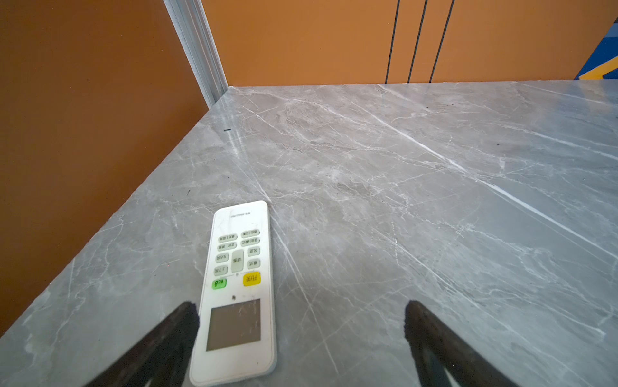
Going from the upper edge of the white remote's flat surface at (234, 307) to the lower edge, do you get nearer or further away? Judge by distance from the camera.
nearer
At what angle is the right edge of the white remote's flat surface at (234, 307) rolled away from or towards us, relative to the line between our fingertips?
towards us by 5 degrees
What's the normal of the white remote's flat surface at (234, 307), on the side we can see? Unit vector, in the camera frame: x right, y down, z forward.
(-0.05, -0.66, -0.75)
